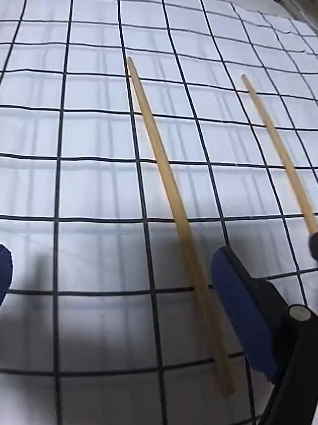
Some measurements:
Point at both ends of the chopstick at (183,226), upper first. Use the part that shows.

(126,57) and (227,396)

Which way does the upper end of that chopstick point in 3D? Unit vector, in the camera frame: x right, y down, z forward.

x=-0.25, y=-0.89, z=0.37

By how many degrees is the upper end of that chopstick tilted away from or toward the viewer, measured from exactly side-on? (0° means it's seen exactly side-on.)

Away by 26°

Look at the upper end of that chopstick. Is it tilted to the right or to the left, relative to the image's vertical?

Left

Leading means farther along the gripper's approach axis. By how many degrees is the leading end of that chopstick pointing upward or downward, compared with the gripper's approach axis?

Up by 42°

